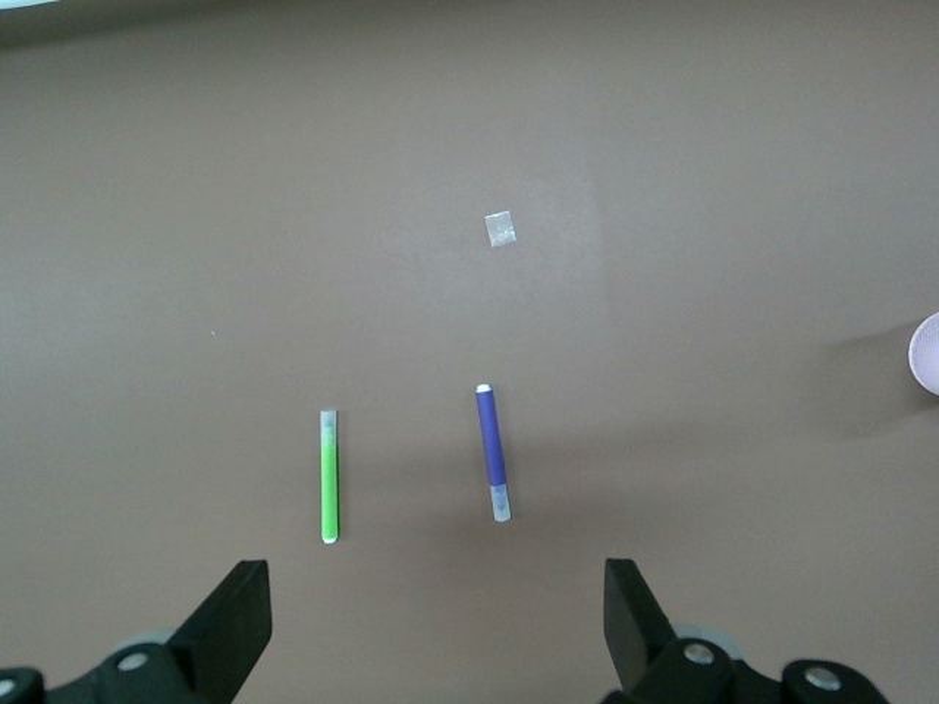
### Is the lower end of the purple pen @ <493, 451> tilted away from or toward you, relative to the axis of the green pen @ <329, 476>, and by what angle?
Away by 3°.

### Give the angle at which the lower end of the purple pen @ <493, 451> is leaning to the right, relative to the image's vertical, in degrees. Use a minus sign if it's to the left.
9

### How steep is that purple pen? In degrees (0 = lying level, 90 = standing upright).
1°.

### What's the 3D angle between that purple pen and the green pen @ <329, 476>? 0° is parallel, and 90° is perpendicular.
8°.

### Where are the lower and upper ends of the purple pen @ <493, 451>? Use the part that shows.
<503, 521> and <483, 384>

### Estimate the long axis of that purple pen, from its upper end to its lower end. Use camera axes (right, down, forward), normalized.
(0.15, 0.99, 0.04)

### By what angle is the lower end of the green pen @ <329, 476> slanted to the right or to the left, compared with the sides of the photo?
Right by 1°.

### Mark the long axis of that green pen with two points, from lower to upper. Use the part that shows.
<330, 543> and <328, 411>

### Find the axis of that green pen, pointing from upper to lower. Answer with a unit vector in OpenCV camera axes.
(0.01, 1.00, 0.00)

